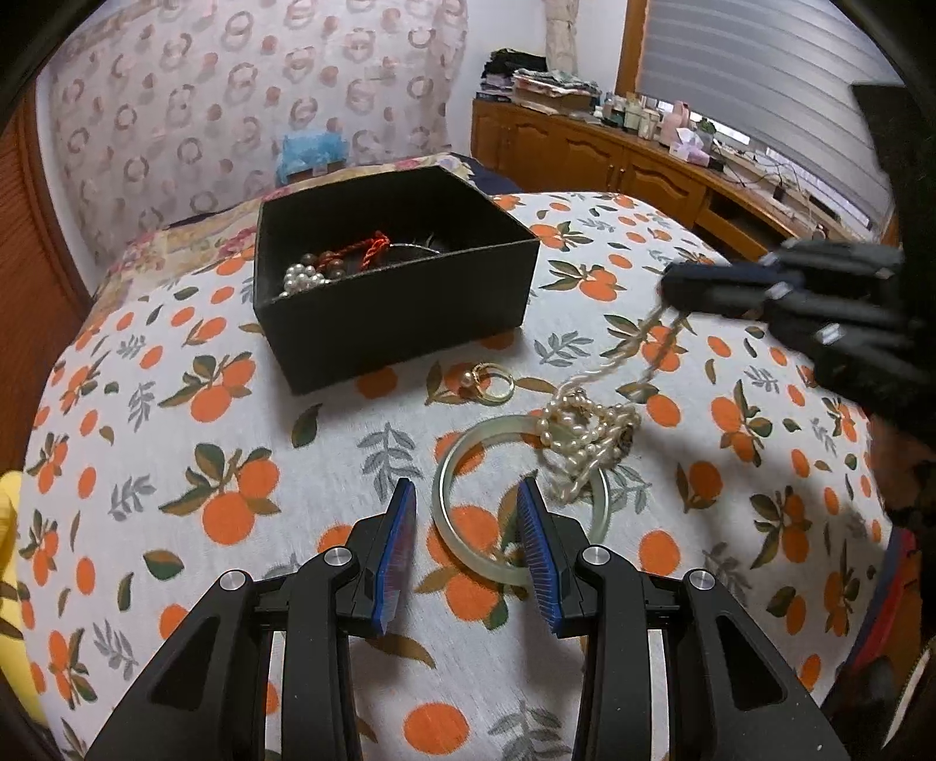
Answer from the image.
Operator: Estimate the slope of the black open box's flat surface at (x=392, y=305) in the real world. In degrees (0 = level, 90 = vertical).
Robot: 89°
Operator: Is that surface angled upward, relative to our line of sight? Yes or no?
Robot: No
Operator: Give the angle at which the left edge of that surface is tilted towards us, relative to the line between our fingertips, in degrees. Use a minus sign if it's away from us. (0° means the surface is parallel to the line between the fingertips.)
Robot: 25
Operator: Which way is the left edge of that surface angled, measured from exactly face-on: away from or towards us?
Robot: Towards
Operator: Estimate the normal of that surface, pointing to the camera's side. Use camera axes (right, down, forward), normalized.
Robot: [0.43, 0.72, -0.55]
